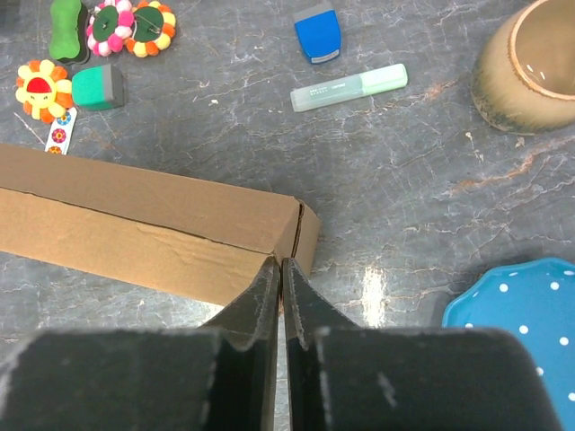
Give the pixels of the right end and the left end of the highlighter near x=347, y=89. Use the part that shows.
x=406, y=74 and x=291, y=103
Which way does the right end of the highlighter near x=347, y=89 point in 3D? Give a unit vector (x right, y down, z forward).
[0.97, -0.20, -0.15]
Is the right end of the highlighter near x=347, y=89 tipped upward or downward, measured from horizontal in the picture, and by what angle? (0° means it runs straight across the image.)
14 degrees upward
